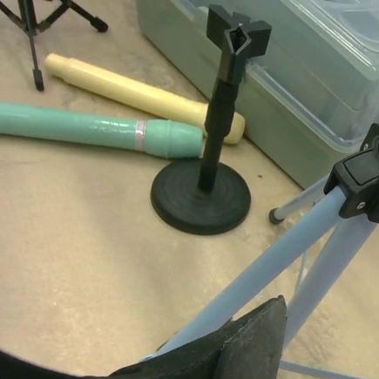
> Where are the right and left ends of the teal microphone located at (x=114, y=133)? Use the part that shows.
(x=202, y=145) and (x=0, y=115)
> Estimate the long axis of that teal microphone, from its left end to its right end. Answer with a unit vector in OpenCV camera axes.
[1.00, 0.10, -0.01]
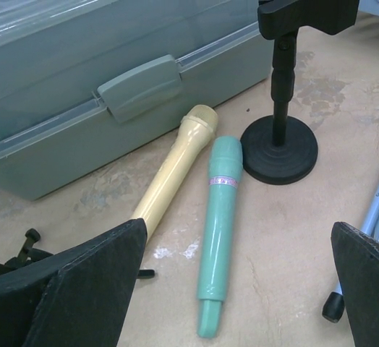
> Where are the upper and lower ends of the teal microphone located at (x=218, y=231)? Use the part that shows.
(x=229, y=136) and (x=206, y=337)
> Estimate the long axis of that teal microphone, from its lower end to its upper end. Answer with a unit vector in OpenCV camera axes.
[0.15, -0.90, 0.40]
